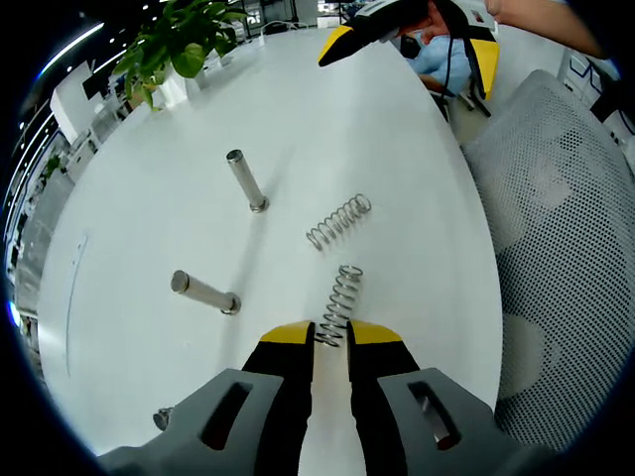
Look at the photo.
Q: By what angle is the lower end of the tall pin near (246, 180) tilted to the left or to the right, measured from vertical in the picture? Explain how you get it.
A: Ends: lower (261, 210); upper (231, 150)
Result: right by 26°
